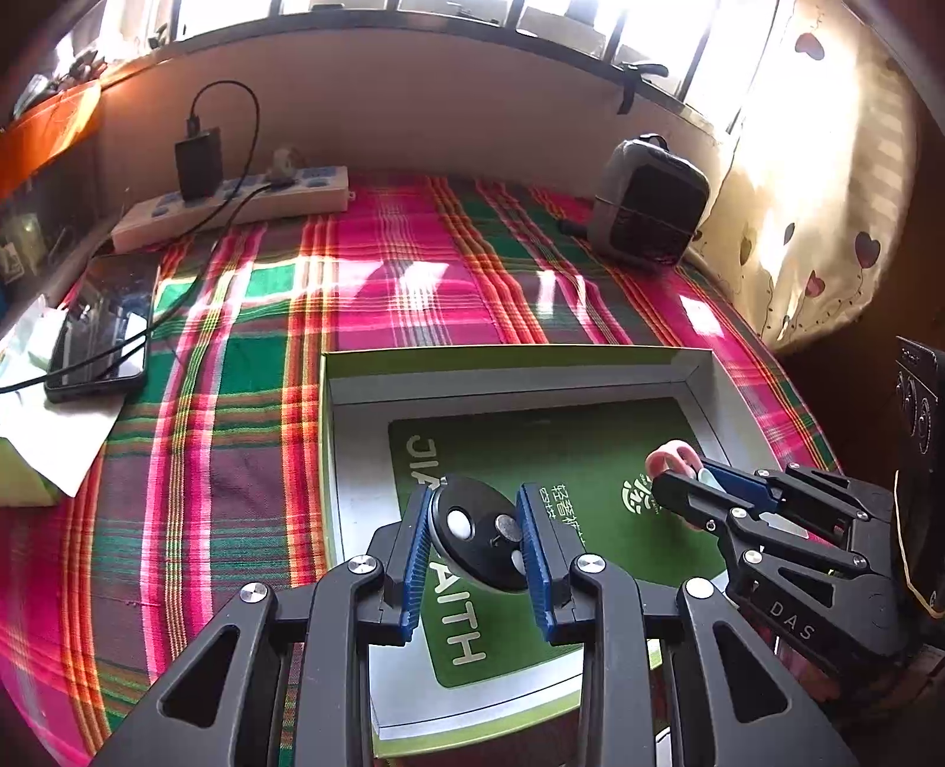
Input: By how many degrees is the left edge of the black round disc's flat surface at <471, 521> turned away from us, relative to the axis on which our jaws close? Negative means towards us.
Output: -22
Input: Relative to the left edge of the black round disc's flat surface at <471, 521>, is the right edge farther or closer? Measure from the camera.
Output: farther
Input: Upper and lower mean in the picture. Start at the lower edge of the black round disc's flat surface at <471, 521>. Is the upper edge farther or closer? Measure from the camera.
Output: farther
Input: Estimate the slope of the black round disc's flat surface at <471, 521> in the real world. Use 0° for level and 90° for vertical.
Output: 19°
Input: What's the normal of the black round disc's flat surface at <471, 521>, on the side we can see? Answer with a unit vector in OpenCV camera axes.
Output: [0.39, -0.77, -0.50]
